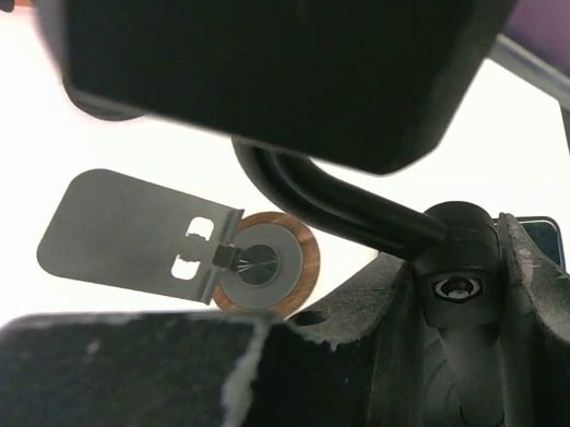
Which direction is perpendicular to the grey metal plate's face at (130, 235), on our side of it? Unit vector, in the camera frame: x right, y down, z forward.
[0.37, 0.02, -0.93]

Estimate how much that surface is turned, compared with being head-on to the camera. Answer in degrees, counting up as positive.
-3

